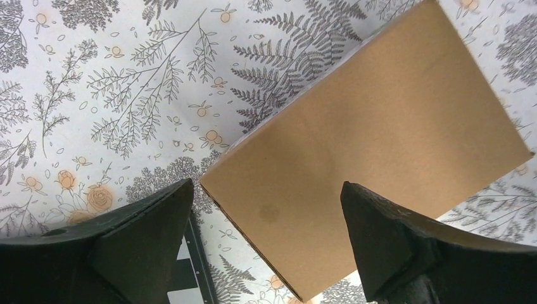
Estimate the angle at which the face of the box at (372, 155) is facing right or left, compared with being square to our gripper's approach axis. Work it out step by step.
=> Normal (right, down, forward): [-0.02, 0.20, -0.98]
Fingers: [0.00, -0.76, 0.65]
Result: 1° left.
